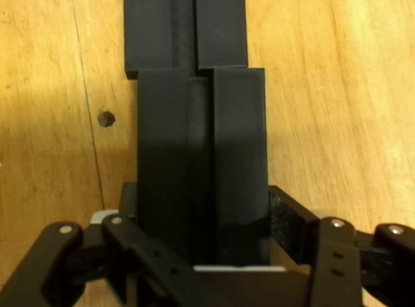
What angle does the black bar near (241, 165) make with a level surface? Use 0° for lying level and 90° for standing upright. 2°.
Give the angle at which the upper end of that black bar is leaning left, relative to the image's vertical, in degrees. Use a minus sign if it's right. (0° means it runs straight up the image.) 1
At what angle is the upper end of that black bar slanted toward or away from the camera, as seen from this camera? Away from the camera by 2°.
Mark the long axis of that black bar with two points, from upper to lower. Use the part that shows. (240, 66) and (243, 265)
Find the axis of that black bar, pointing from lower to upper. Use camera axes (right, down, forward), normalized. (-0.01, -1.00, 0.06)
